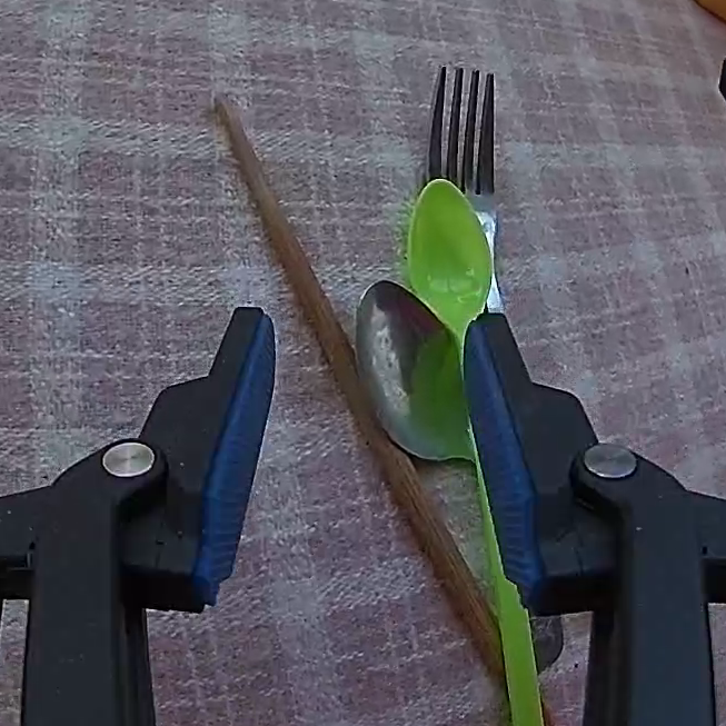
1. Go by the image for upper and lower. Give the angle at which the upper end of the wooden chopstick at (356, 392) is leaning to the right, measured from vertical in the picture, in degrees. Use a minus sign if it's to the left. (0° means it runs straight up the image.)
-27
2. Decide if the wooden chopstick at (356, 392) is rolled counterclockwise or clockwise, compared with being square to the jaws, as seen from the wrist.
CCW
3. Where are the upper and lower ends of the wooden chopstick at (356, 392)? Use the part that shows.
(218, 97) and (508, 675)
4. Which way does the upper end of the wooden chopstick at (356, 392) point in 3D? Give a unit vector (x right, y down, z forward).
(-0.44, -0.90, 0.01)
